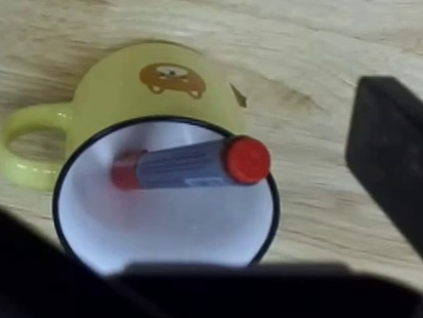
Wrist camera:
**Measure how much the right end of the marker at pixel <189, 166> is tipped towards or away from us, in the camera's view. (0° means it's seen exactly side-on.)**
54° towards us

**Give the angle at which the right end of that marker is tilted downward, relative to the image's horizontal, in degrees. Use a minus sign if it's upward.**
-5

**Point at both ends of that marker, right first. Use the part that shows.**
<271, 160> and <111, 173>

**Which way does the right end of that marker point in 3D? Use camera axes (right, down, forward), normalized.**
[0.62, -0.07, -0.78]

